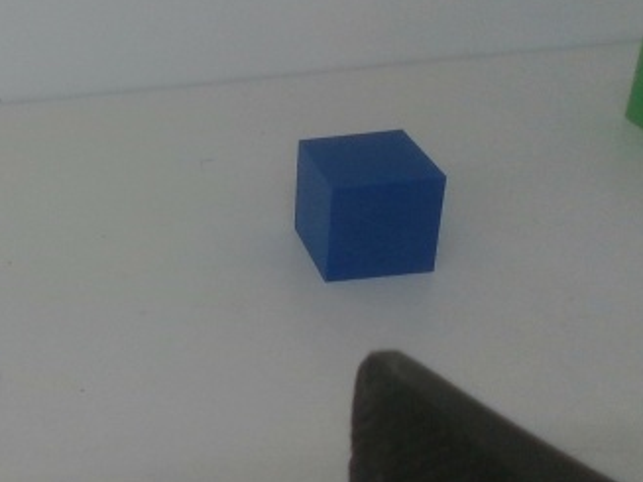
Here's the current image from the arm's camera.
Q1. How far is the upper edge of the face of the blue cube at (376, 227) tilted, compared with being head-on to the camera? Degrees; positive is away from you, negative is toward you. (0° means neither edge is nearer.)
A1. -37

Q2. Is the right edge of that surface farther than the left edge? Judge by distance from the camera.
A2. yep

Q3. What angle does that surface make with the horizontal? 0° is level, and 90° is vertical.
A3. 85°

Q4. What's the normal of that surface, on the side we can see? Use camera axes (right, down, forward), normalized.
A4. (0.29, 0.58, -0.76)

